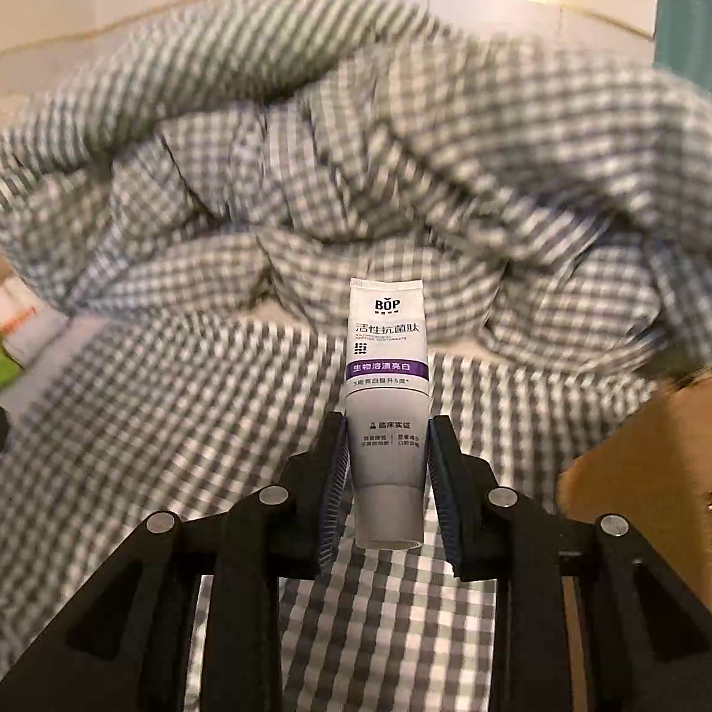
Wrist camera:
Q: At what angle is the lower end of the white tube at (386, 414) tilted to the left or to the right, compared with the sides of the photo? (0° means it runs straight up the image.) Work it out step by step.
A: Ends: lower (389, 549); upper (384, 278)
Result: Right by 1°.
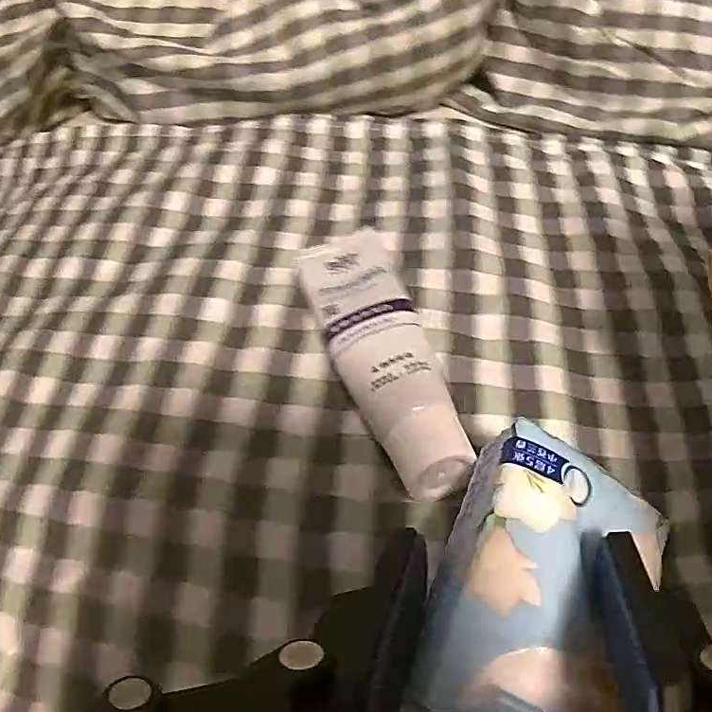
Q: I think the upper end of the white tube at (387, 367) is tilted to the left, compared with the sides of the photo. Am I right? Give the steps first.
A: Ends: upper (330, 238); lower (447, 493)
Result: Yes.
